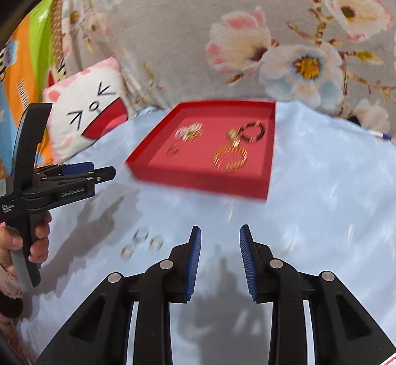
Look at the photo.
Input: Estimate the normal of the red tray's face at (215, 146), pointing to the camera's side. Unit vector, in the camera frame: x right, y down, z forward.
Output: (-0.23, -0.64, -0.73)
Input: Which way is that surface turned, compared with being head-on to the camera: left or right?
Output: left
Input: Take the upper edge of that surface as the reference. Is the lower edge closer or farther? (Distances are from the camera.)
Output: closer
